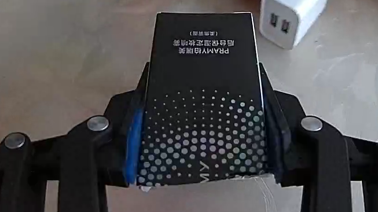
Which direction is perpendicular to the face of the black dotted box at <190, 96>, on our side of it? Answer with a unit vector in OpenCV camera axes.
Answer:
x=-0.10, y=-0.38, z=-0.92
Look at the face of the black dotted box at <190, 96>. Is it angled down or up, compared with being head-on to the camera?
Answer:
up
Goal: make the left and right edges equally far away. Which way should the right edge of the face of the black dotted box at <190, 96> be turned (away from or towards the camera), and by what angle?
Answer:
turn it 6 degrees away from the camera
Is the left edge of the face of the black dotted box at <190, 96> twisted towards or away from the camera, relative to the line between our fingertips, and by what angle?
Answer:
3 degrees away from the camera
